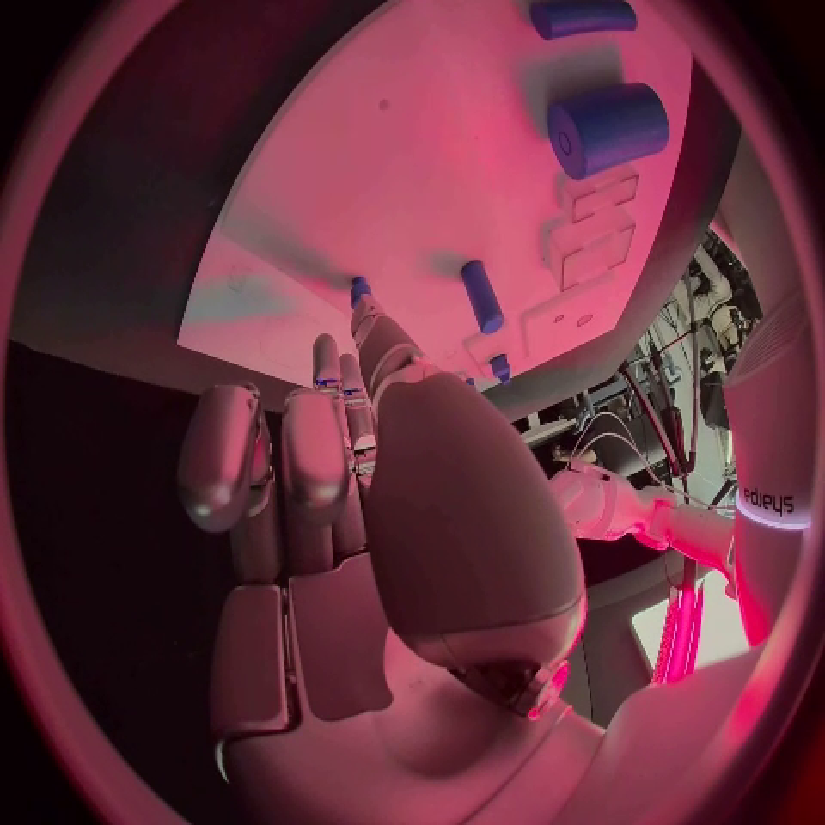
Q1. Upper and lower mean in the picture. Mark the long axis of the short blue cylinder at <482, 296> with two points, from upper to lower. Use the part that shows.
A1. <468, 262> and <495, 330>

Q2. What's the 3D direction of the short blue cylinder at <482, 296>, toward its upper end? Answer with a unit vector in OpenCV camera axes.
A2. [-0.21, -0.92, 0.33]

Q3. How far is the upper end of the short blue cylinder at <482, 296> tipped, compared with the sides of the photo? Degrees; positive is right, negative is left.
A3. -22

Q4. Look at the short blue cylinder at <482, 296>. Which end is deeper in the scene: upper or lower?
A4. Upper

